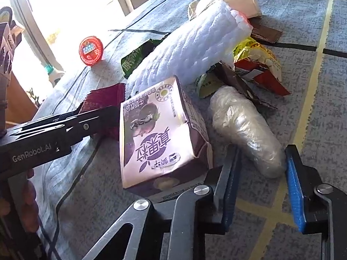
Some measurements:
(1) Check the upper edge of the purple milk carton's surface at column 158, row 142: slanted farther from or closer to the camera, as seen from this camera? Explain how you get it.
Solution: Normal (right, down, forward): x=-0.41, y=-0.52, z=-0.75
Result: Farther
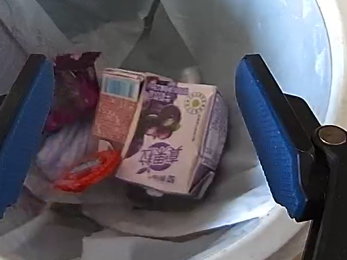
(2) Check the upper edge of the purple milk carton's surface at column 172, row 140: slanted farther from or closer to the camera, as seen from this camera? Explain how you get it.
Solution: Normal (right, down, forward): x=-0.30, y=-0.23, z=-0.92
Result: Farther
